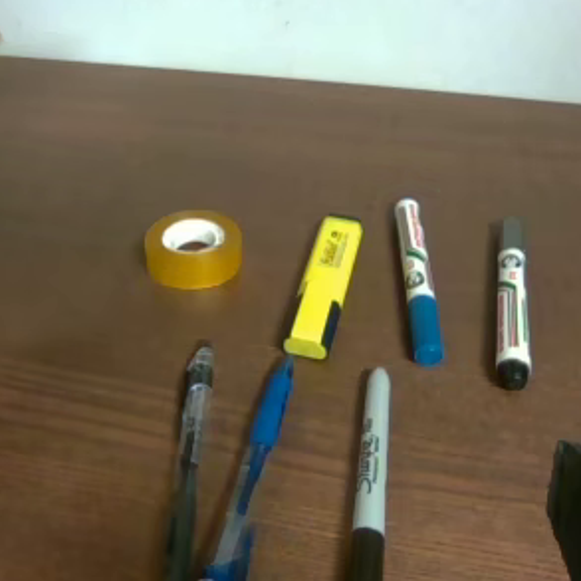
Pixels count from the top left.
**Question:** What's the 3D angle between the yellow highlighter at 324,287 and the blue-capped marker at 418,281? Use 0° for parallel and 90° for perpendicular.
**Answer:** 11°

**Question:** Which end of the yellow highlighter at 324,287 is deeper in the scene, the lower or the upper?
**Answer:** the upper end

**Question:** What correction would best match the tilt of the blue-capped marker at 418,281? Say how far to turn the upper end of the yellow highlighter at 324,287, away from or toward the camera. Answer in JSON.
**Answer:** {"turn": "toward", "degrees": 1}

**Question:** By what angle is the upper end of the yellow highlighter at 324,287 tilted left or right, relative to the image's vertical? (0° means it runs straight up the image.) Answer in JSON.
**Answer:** {"direction": "right", "degrees": 16}

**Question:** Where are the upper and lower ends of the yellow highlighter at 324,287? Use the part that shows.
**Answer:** 345,217 and 303,358

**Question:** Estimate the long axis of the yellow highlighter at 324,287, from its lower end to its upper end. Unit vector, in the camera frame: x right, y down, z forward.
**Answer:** x=0.23, y=-0.64, z=0.73

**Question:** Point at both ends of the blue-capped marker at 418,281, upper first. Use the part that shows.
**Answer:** 405,198 and 431,365

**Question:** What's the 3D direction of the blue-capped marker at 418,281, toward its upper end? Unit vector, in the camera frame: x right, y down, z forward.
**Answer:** x=0.05, y=-0.69, z=0.72

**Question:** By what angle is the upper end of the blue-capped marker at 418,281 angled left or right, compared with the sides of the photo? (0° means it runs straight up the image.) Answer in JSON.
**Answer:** {"direction": "left", "degrees": 9}

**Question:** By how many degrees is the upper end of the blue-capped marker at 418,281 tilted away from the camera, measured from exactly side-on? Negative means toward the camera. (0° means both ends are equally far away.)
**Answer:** 48

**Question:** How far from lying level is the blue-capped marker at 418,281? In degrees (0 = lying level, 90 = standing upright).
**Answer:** 3°

